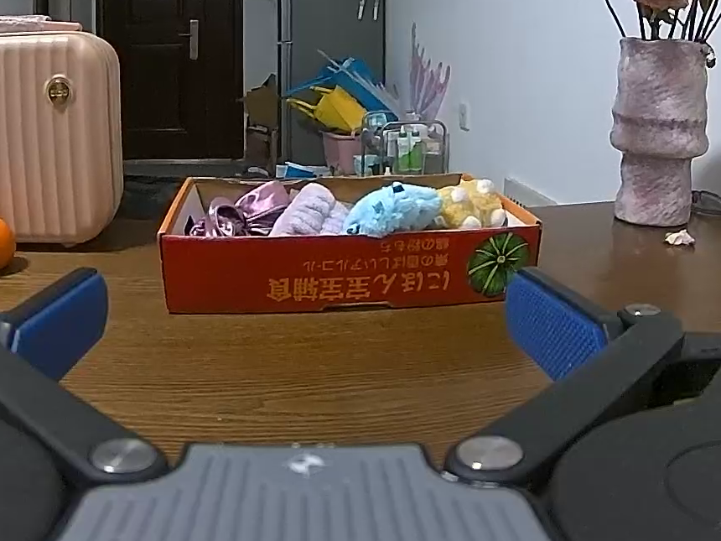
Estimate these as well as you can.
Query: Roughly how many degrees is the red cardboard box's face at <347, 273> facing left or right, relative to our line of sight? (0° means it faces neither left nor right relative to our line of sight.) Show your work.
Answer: Normal (right, down, forward): x=0.16, y=0.40, z=-0.90
Result: 9 degrees right
